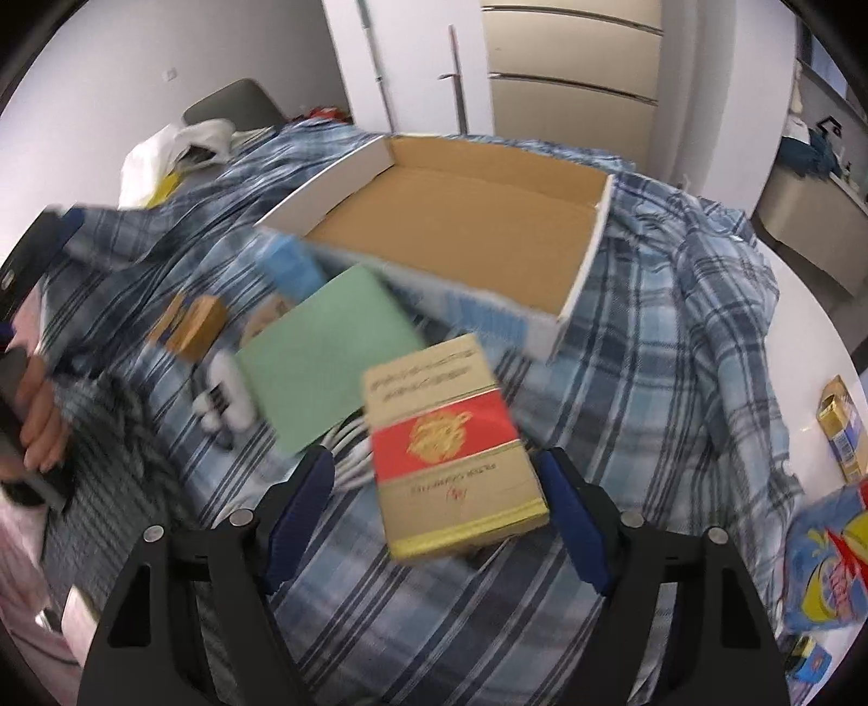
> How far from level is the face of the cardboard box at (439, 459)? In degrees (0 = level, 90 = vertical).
5 degrees
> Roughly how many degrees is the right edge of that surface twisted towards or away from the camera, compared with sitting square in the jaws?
9 degrees towards the camera
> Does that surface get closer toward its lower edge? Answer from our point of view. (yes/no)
yes
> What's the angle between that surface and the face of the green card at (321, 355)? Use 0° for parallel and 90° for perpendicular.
25 degrees
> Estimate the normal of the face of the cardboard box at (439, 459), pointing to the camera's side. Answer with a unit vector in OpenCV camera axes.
(-0.15, -0.61, -0.78)
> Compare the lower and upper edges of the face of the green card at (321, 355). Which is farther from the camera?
the upper edge
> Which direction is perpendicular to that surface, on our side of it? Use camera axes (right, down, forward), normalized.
(-0.01, -0.24, -0.97)
